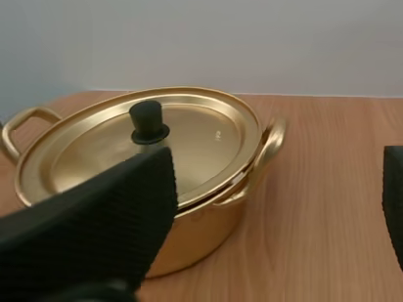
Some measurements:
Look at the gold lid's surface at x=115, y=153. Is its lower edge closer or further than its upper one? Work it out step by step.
Normal (right, down, forward): (-0.14, -0.82, -0.55)
Result: Closer
